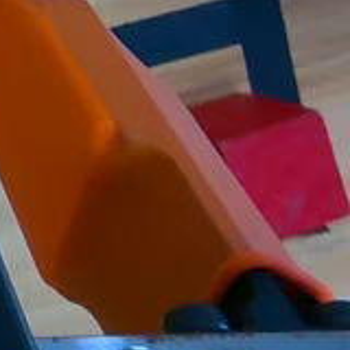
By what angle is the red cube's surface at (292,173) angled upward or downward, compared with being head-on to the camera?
14° down

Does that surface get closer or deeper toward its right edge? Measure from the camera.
Deeper

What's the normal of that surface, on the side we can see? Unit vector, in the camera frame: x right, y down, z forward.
[0.58, 0.20, -0.79]

